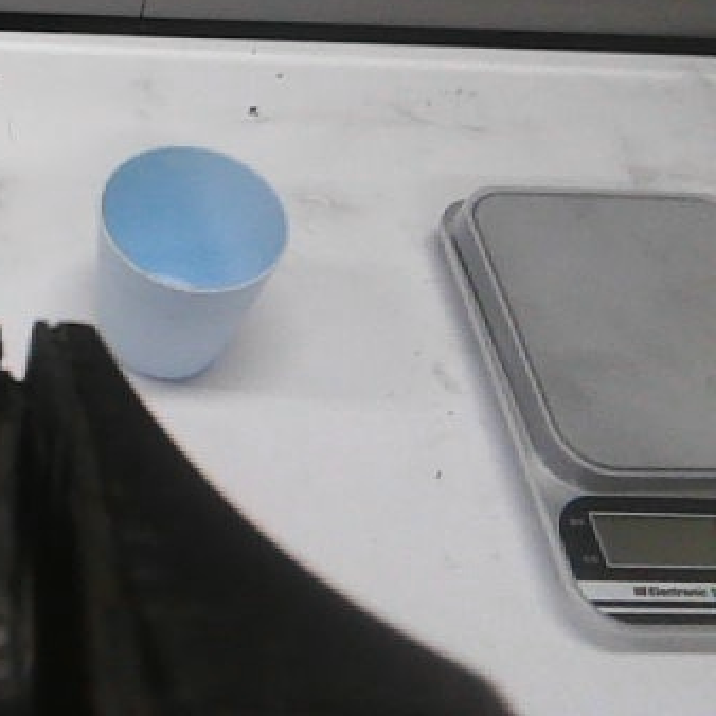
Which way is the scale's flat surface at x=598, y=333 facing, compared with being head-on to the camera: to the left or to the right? to the right
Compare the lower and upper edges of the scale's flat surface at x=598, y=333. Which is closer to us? the lower edge
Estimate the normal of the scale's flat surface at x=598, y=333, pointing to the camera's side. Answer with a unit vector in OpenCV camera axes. (0.28, -0.52, -0.80)
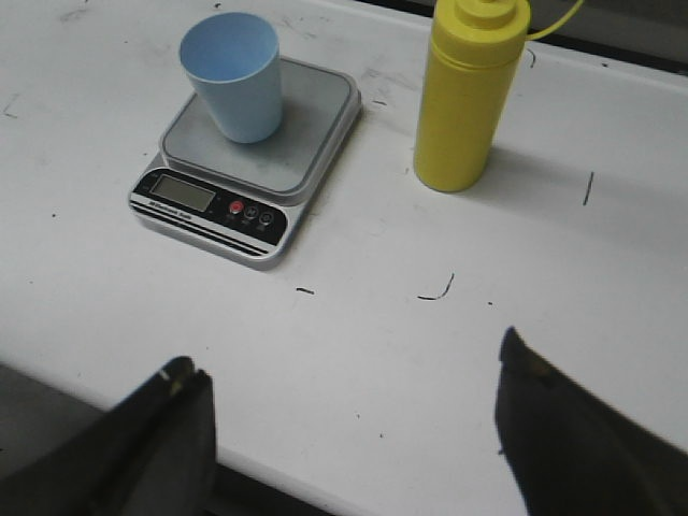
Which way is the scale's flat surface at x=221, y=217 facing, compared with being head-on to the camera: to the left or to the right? to the left
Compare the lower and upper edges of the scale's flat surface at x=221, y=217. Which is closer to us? the lower edge
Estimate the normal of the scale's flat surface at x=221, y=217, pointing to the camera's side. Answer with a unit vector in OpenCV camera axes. (-0.08, -0.36, -0.93)
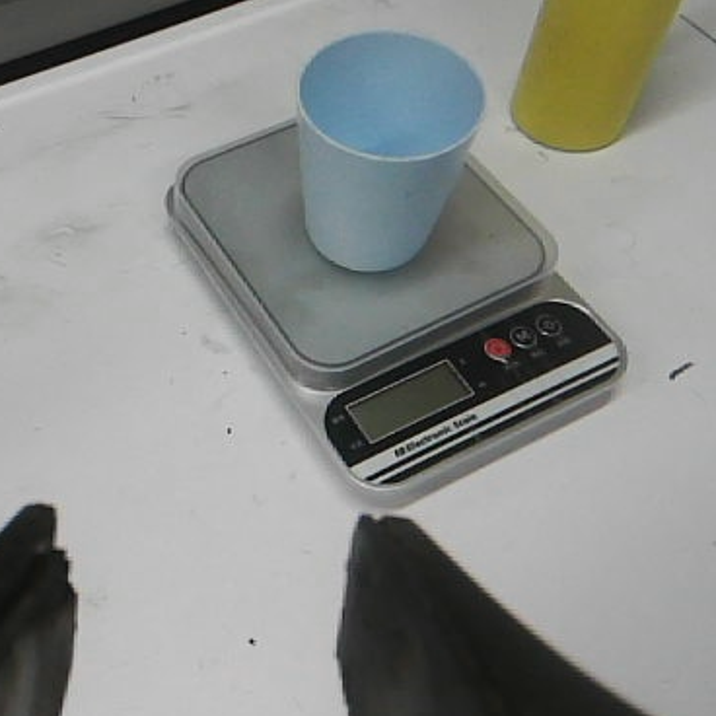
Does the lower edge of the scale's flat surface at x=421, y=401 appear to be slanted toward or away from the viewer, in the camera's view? toward the viewer
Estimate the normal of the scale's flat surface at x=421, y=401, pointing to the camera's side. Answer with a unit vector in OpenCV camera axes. (0.18, -0.49, -0.85)
